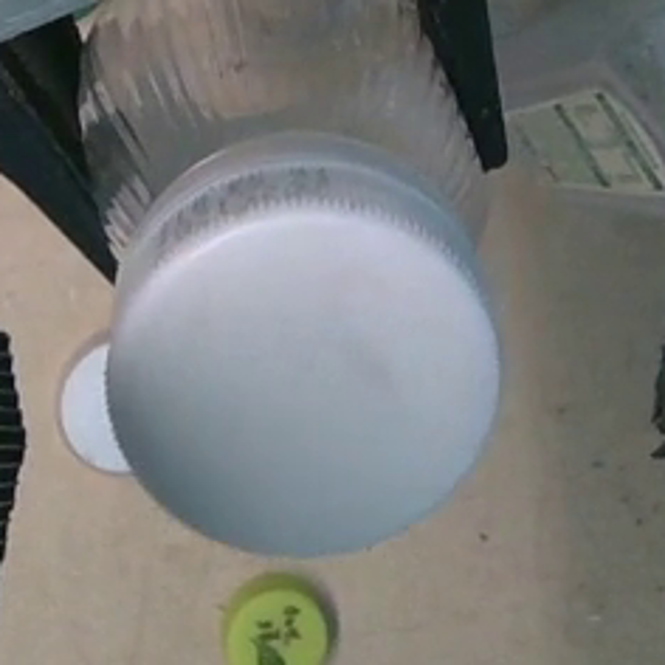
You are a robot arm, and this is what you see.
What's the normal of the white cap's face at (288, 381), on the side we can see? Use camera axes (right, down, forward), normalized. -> [0.07, 0.44, -0.90]
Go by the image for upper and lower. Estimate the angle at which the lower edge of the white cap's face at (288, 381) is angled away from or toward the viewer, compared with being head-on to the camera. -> 28° away.
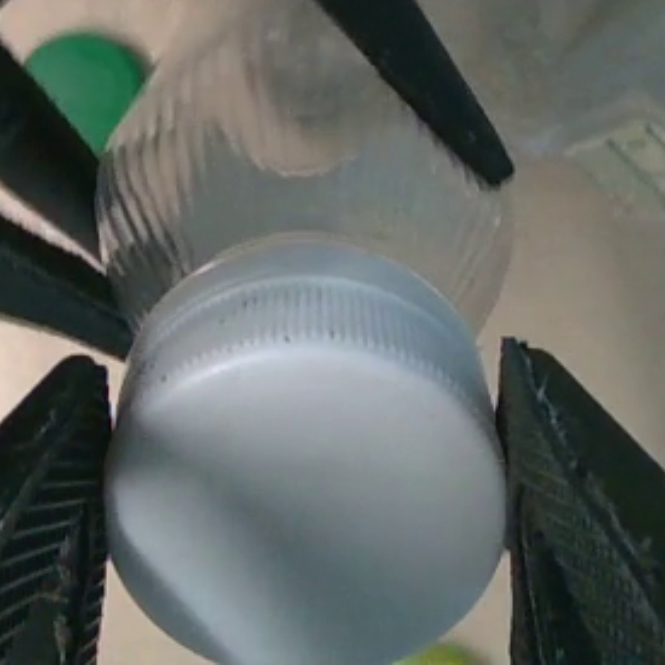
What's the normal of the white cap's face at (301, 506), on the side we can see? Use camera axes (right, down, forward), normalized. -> [0.03, 0.48, -0.88]
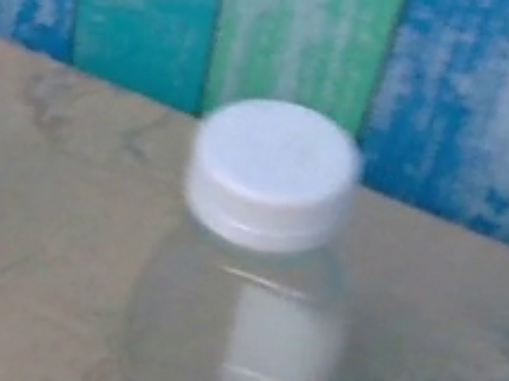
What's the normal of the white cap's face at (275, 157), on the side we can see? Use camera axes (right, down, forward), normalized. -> [0.16, -0.69, -0.71]
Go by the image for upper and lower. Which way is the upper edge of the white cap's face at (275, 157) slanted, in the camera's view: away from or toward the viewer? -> Away.
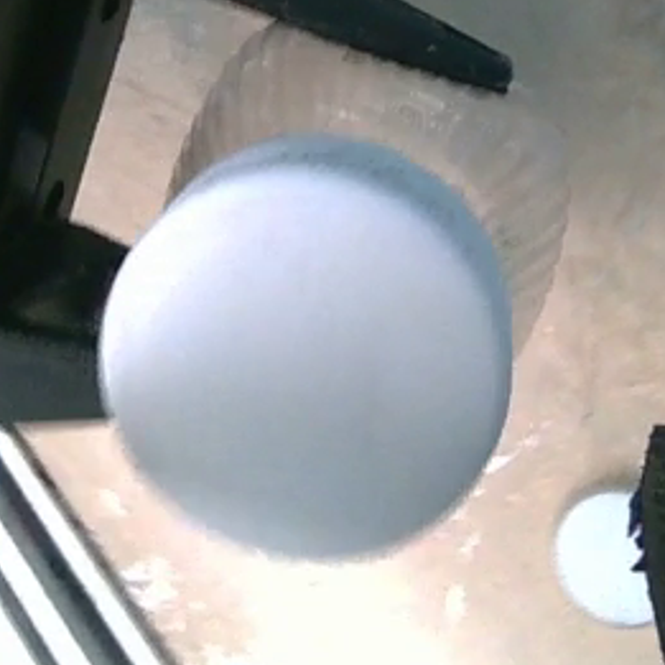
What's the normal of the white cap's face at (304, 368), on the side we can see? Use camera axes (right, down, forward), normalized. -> [-0.17, 0.25, -0.95]
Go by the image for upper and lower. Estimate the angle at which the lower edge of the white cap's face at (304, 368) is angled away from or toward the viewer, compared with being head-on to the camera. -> 17° away.
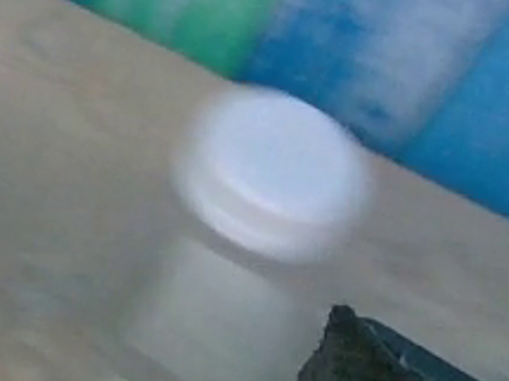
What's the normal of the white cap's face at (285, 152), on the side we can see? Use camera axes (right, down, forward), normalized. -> [0.35, -0.53, -0.77]
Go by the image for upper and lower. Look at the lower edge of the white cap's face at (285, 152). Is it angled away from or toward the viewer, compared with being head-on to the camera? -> Toward.
